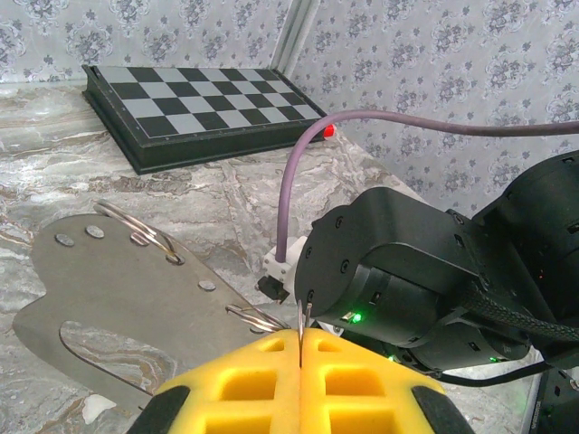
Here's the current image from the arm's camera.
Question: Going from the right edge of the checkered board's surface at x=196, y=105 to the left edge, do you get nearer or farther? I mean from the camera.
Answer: nearer

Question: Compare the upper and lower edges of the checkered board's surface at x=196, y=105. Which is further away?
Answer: upper

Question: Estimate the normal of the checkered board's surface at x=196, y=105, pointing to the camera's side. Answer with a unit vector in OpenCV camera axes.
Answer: x=0.36, y=-0.66, z=-0.65

